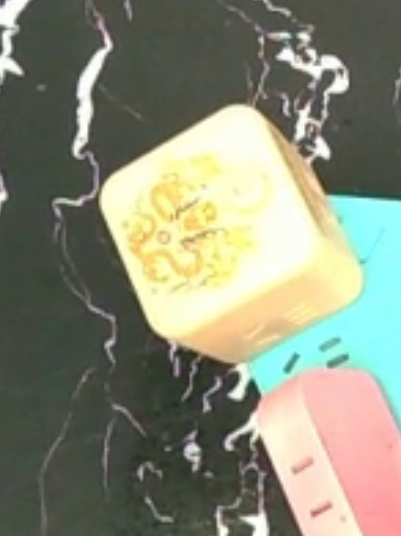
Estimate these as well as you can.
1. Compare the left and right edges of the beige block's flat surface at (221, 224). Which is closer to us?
the right edge
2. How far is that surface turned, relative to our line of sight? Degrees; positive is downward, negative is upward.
-14
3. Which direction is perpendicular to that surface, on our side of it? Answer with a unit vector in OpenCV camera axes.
x=-0.38, y=-0.19, z=-0.90
